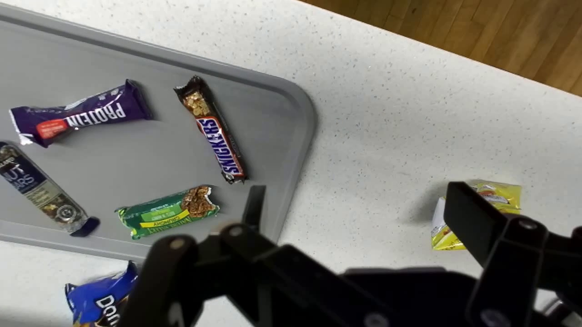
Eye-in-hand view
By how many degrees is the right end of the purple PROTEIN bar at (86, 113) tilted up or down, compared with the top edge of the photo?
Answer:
Up by 16°
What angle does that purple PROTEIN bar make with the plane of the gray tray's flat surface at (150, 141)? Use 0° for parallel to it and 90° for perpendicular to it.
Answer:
7°
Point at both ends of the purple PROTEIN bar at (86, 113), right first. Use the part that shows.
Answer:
(145, 97) and (16, 133)
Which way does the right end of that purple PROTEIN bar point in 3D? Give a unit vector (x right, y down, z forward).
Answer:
x=0.96, y=-0.29, z=0.05
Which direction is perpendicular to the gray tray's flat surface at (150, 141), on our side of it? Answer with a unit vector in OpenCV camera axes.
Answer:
x=0.05, y=0.46, z=-0.89
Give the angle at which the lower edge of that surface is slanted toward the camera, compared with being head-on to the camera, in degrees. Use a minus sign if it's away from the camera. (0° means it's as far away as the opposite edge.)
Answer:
-25
